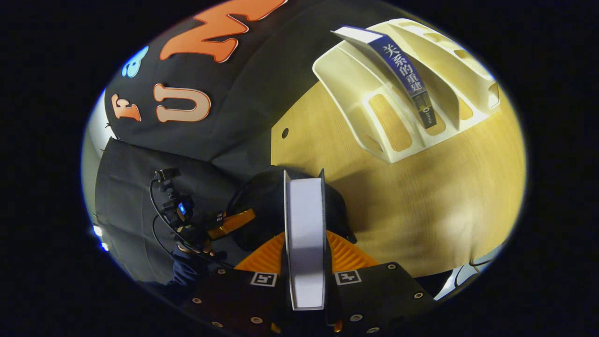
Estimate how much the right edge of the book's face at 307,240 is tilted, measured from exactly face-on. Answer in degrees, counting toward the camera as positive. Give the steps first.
Normal (right, down, forward): x=-0.05, y=-0.41, z=-0.91
Result: 0
